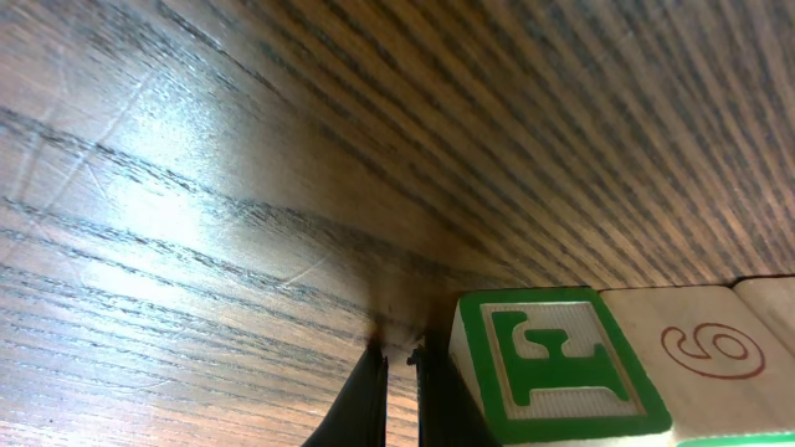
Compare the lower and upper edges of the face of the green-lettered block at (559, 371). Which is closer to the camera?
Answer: lower
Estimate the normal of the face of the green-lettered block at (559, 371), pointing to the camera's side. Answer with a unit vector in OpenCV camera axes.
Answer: (0.00, -0.68, -0.74)
